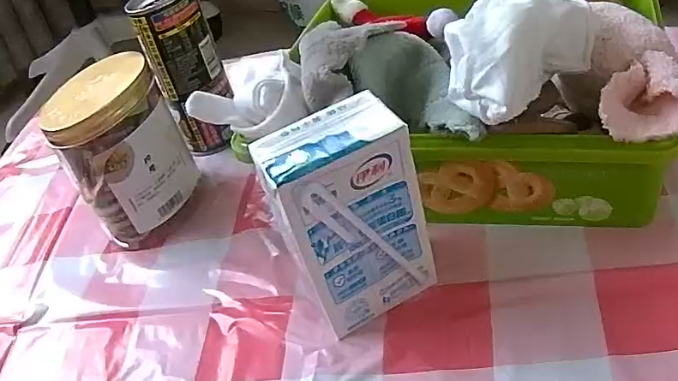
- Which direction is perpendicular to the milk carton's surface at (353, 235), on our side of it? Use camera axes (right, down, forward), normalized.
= [0.41, 0.49, -0.77]
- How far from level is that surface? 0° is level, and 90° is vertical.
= 89°
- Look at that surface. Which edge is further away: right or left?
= right
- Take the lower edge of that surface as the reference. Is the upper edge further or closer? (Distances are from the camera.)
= closer
